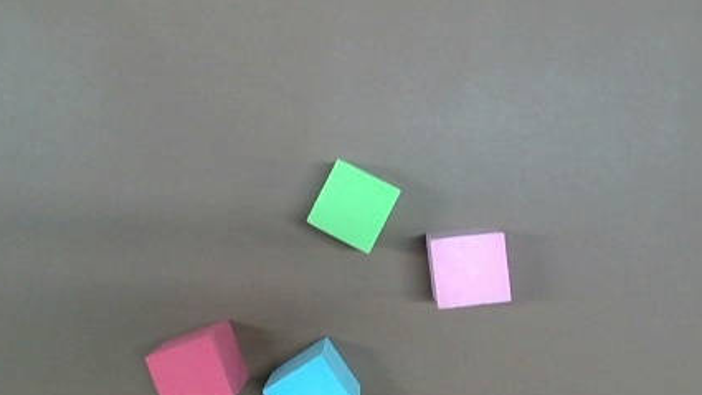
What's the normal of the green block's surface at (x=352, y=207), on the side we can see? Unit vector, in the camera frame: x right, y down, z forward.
x=-0.11, y=0.00, z=-0.99
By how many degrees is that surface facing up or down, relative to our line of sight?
1 degree down.
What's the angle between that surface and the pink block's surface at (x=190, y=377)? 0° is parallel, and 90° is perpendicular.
2 degrees.
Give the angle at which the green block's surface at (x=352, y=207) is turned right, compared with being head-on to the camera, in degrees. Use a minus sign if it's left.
-6
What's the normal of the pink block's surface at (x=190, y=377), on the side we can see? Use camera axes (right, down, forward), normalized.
x=-0.07, y=0.00, z=-1.00
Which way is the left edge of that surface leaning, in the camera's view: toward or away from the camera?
Away.
